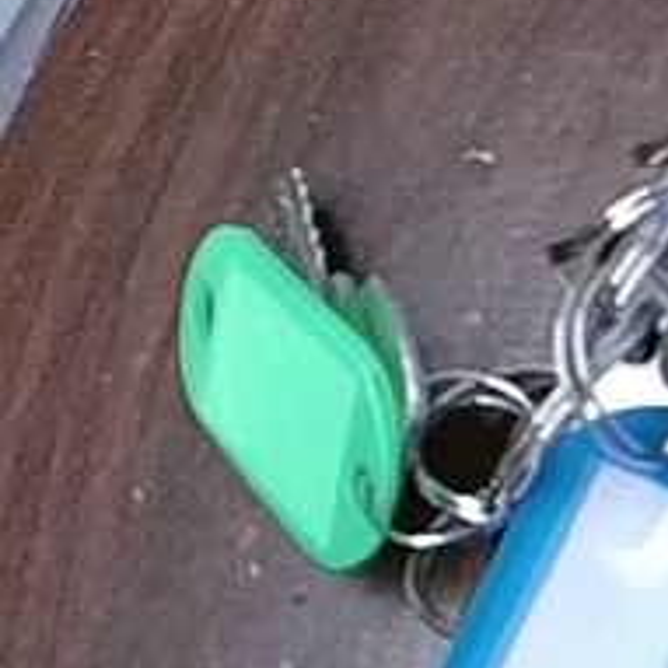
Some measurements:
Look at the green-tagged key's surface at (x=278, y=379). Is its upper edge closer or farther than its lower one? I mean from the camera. Farther
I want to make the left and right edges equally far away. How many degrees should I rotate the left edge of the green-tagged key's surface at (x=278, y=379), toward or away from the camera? Turn it toward the camera by 55 deg
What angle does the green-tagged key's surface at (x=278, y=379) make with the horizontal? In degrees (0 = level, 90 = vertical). 25 deg
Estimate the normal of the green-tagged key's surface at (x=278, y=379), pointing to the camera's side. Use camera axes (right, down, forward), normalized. x=-0.78, y=-0.17, z=-0.60
